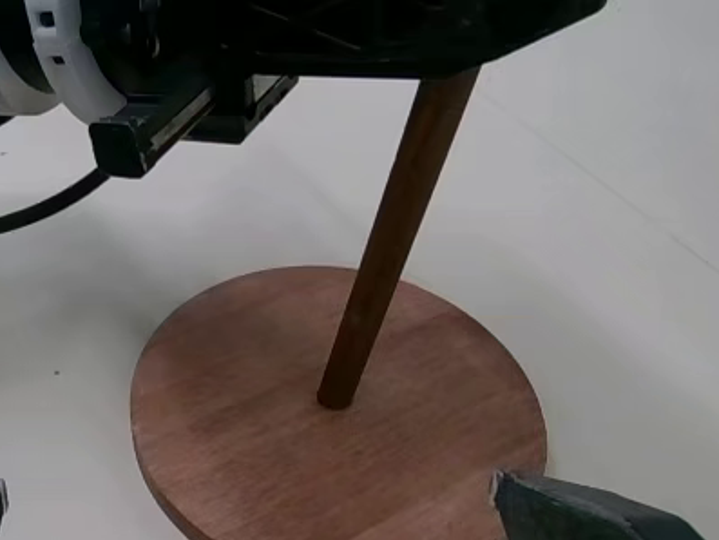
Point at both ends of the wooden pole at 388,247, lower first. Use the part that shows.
331,408 and 455,61
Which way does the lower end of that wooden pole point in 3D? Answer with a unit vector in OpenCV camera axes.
(-0.23, 0.76, 0.61)
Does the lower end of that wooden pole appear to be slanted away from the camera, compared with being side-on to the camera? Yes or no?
Yes.
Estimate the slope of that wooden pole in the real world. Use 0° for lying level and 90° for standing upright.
87°.
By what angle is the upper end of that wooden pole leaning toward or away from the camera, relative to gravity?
0°.
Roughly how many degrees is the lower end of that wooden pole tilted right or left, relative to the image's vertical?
Left by 20°.
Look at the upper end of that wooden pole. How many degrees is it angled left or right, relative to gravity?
Right by 3°.
